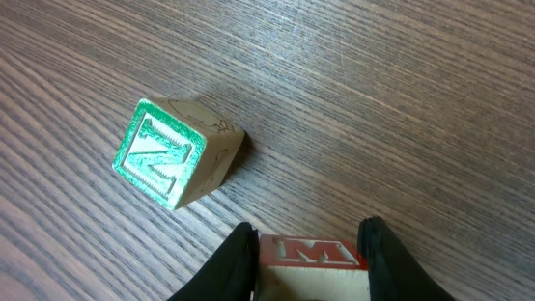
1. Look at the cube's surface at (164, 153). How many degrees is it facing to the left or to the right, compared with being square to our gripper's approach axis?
12 degrees to the left
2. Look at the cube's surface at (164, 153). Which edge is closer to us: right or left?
The right edge
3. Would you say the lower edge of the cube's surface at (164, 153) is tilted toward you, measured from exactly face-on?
No
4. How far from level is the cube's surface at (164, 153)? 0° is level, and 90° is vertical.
2 degrees
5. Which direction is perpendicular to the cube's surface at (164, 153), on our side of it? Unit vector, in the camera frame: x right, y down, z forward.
x=-0.33, y=0.14, z=-0.94
